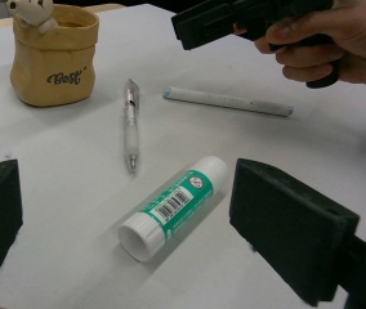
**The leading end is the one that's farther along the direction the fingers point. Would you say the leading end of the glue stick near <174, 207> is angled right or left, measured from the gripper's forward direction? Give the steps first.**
Ends: right <223, 161>; left <126, 251>
Axis, left to right (right, down, forward): x=0.53, y=-0.42, z=0.74
Fingers: x=-0.26, y=-0.30, z=0.92
Result: Right

